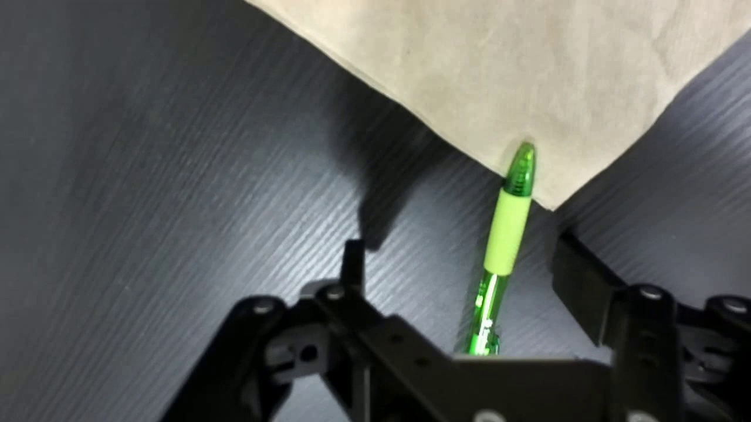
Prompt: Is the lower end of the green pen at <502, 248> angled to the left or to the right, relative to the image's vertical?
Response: Left.

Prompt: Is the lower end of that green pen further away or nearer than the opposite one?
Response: Further away.

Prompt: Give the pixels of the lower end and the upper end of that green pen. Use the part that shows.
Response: <475, 355> and <529, 141>

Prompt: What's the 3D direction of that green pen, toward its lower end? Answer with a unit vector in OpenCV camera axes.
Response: x=-0.08, y=0.89, z=0.46

